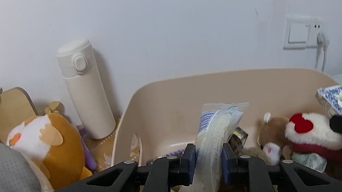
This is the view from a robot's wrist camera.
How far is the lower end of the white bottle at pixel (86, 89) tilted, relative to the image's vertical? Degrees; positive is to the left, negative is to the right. -21
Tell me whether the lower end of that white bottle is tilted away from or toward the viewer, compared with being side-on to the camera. away
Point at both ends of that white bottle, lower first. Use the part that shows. (106, 136) and (71, 41)
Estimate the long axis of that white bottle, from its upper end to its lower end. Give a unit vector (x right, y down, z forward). x=0.12, y=0.81, z=0.57
